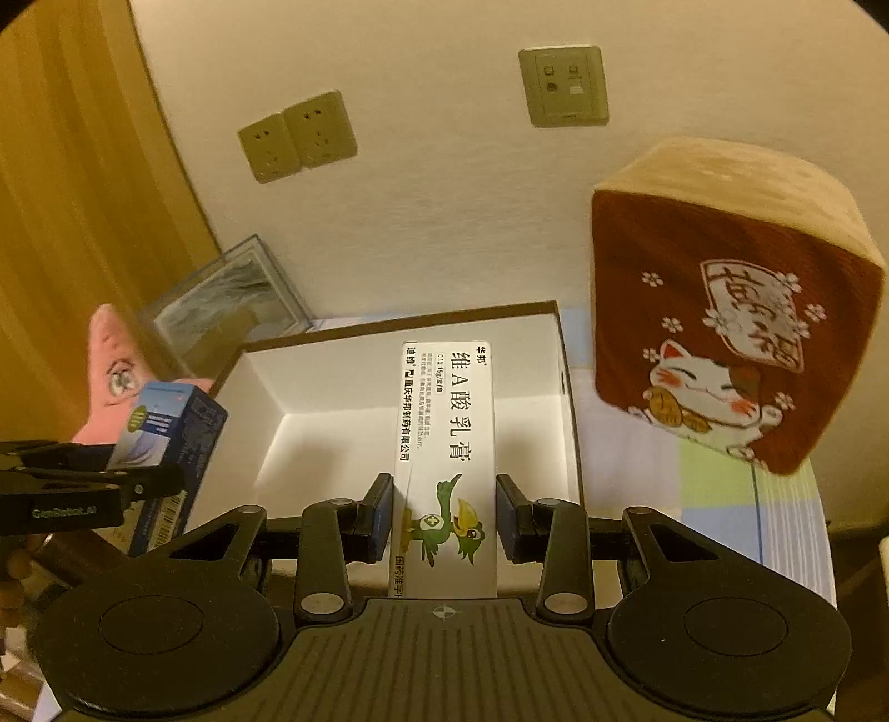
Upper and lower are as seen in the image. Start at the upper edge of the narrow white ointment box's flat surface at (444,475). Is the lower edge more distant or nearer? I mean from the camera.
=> Nearer.
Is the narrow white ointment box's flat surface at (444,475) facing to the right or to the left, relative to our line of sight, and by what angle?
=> Left by 5 deg.
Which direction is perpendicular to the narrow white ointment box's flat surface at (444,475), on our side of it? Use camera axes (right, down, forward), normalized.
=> x=-0.09, y=-0.53, z=-0.84
